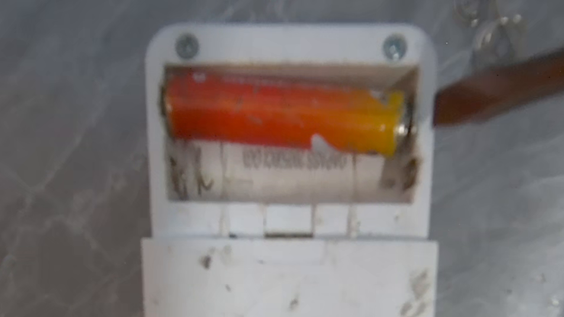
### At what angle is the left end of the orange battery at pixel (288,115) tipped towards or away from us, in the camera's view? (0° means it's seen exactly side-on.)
4 degrees away.

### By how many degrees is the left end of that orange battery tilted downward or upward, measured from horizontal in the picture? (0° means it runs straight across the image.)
6 degrees up.

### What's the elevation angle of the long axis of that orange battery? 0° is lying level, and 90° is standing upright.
6 degrees.

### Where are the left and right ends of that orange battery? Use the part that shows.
(162,102) and (410,128)

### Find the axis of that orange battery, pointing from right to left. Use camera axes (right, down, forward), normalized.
x=-0.99, y=-0.09, z=0.07

